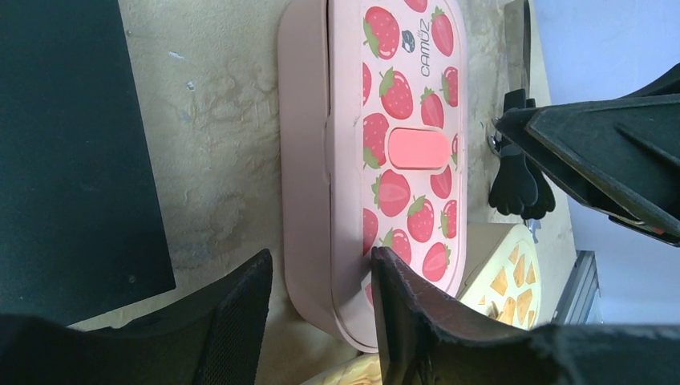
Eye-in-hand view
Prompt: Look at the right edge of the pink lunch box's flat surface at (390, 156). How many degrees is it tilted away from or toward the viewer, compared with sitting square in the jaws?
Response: Away by 41°

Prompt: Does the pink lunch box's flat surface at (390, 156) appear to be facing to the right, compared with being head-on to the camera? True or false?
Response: True

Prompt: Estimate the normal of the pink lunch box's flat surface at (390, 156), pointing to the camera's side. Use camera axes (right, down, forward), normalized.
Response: x=0.65, y=0.02, z=-0.76

